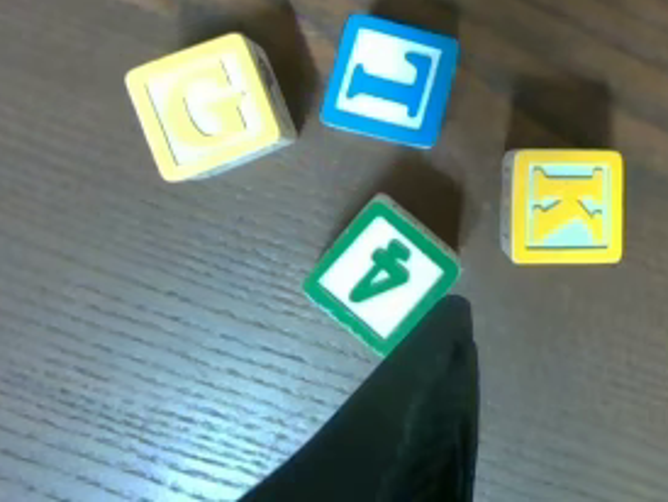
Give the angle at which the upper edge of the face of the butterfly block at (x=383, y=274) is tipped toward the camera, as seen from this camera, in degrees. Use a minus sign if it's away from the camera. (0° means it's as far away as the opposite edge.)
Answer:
8
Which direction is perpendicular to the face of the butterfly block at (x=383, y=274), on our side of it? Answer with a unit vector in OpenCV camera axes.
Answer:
[-0.10, 0.11, -0.99]
